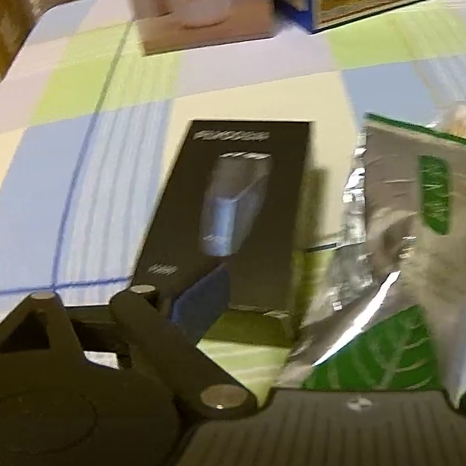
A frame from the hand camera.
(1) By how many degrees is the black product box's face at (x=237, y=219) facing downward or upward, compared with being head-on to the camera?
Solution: Upward by 37°.
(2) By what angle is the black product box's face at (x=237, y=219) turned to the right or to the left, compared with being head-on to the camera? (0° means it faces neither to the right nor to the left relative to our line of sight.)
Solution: To the left by 12°.
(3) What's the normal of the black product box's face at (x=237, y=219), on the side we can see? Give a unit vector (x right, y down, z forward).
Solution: (-0.18, -0.58, -0.80)
